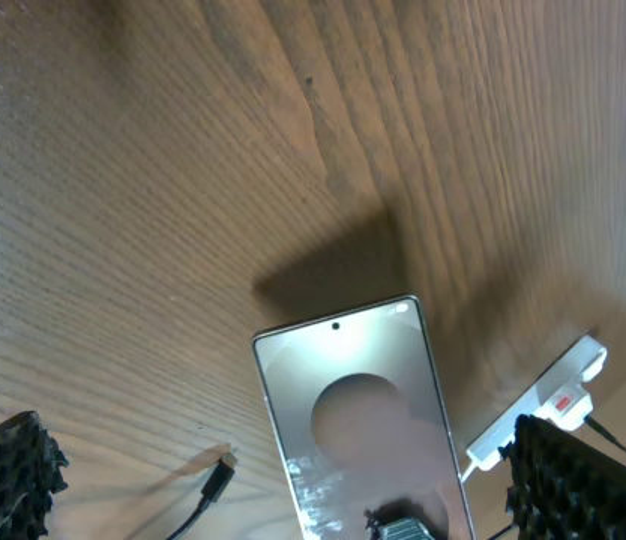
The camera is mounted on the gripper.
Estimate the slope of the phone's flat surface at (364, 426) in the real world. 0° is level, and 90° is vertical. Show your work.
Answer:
Normal (right, down, forward): [0.09, 0.16, -0.98]
Up: [0.54, 0.56, -0.63]
Result: 41 degrees
